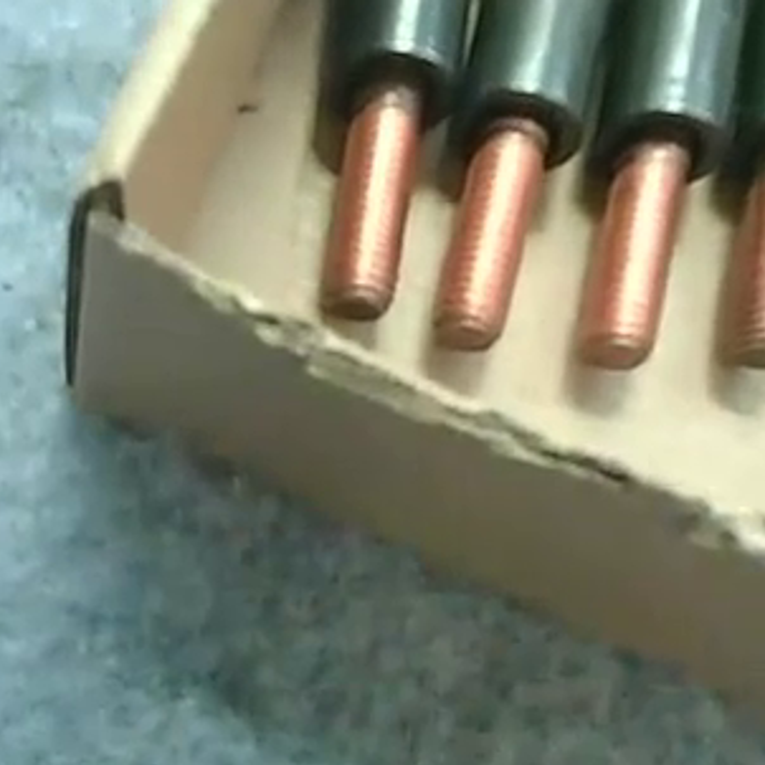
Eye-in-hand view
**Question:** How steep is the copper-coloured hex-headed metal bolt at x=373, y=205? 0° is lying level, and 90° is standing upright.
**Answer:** 4 degrees

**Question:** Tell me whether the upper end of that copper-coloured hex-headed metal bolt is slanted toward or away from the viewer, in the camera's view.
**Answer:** away

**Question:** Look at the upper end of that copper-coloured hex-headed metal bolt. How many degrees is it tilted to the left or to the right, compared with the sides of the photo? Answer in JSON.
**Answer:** {"direction": "right", "degrees": 11}

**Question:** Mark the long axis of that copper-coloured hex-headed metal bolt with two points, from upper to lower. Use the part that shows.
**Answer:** x=396, y=82 and x=350, y=320

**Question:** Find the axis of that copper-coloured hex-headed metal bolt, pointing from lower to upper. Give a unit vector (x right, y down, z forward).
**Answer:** (0.16, -0.92, 0.35)

